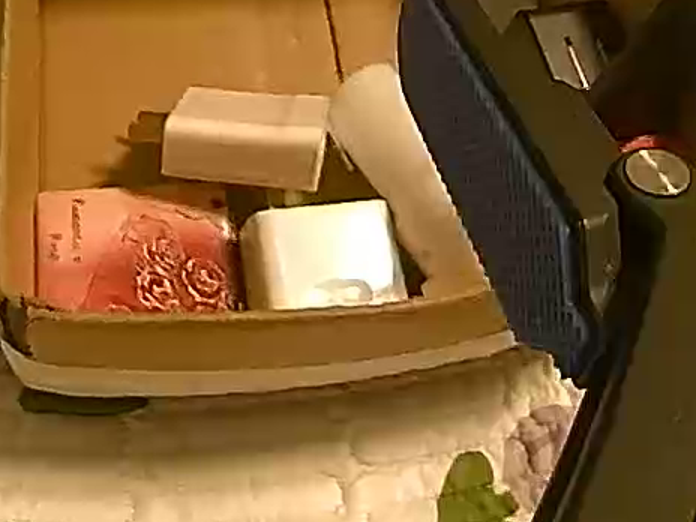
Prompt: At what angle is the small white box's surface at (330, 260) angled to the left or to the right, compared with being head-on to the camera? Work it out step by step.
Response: Normal (right, down, forward): x=0.31, y=-0.24, z=-0.92
Result: to the right by 17 degrees

